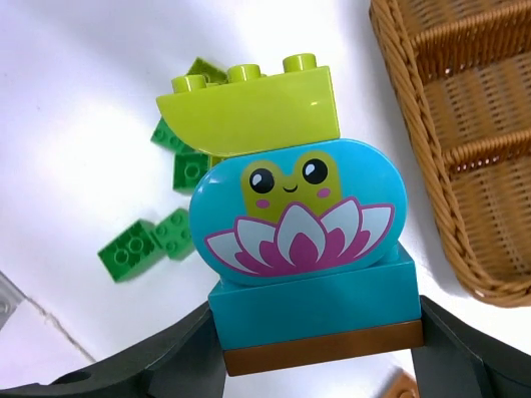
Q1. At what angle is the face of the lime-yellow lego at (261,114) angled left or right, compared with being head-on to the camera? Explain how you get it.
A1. Normal (right, down, forward): [-0.13, 0.16, -0.98]
Result: Left by 8 degrees

